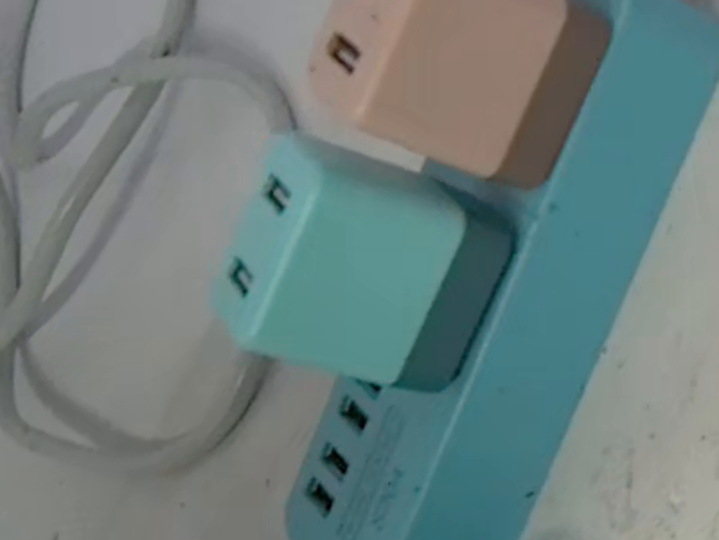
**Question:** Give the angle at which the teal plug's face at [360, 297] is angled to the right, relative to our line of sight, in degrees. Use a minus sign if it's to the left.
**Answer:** 20

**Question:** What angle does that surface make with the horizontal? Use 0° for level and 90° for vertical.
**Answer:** 85°

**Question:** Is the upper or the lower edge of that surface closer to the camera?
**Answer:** upper

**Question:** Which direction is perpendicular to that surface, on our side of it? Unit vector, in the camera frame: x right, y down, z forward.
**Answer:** [0.31, 0.41, -0.86]

